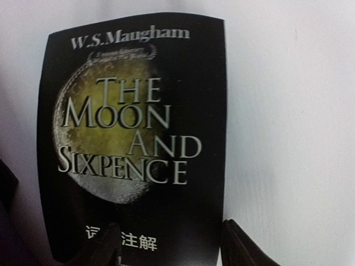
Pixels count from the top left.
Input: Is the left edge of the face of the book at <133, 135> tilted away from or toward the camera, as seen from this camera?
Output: Away
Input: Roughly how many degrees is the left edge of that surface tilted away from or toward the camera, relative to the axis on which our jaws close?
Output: Away by 6 degrees
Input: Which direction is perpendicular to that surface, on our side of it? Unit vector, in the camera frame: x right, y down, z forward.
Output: x=-0.08, y=0.01, z=-1.00
